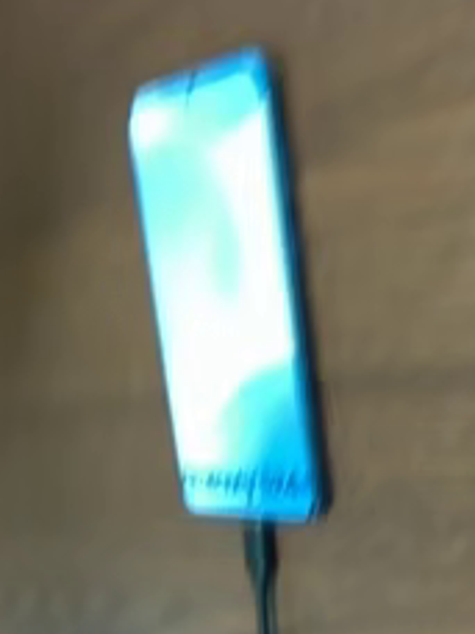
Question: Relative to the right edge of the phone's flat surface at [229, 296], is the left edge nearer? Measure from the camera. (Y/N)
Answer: N

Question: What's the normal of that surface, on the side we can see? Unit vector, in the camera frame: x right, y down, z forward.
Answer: [-0.74, 0.08, -0.67]

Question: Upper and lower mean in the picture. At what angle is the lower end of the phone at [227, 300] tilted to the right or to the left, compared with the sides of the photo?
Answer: right by 8°

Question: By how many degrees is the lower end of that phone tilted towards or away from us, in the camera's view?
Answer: towards by 2°

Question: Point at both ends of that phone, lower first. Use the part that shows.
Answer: [257, 526] and [194, 51]

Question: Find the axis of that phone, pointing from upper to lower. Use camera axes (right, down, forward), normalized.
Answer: [0.12, 0.99, -0.01]

